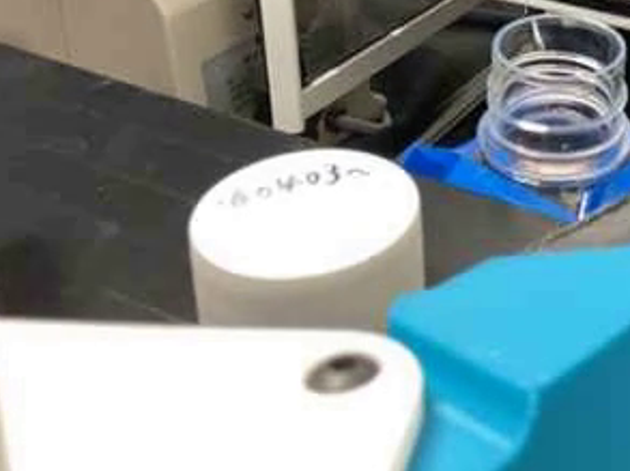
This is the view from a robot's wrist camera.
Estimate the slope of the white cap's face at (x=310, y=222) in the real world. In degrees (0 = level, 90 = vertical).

87°

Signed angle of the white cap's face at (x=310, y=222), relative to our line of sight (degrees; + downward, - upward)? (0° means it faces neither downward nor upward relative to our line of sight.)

-54

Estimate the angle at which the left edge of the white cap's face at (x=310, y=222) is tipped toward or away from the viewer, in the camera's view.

Away by 8°

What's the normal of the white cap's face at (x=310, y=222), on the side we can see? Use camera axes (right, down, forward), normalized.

(-0.08, -0.80, -0.59)

